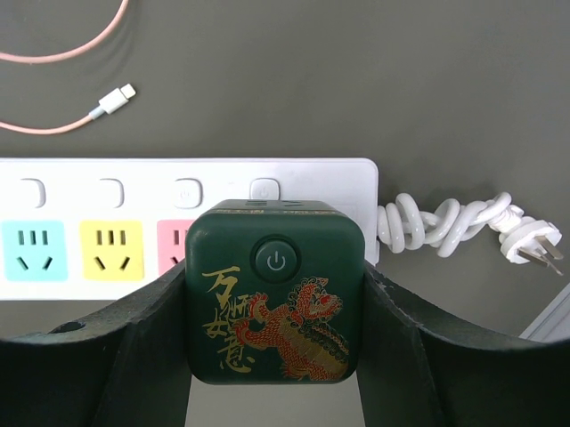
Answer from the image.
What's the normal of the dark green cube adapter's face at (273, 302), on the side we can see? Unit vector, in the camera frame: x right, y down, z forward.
x=0.05, y=0.05, z=-1.00
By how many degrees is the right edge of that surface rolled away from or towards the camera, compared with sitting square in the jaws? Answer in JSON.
{"direction": "away", "degrees": 2}
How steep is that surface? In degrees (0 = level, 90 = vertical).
4°.
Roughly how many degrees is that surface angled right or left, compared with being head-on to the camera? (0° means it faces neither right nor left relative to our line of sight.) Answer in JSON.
{"direction": "right", "degrees": 1}
